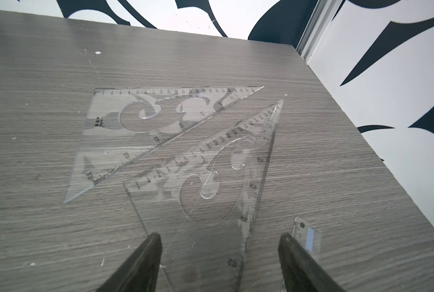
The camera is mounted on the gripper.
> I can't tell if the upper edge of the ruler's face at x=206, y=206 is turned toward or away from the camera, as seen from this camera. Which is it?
away from the camera
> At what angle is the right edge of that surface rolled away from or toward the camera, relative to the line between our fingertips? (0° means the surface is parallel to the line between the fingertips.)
9 degrees away from the camera
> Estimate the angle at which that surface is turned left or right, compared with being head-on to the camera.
3 degrees right
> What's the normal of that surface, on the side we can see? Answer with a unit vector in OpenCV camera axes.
[0.11, -0.61, -0.79]
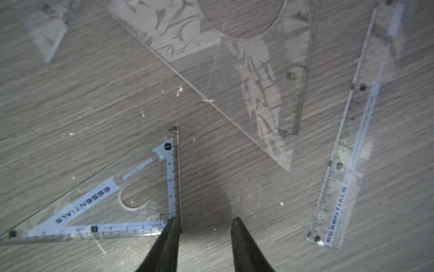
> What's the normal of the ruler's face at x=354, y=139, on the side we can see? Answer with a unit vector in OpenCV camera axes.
[0.09, 0.09, -0.99]
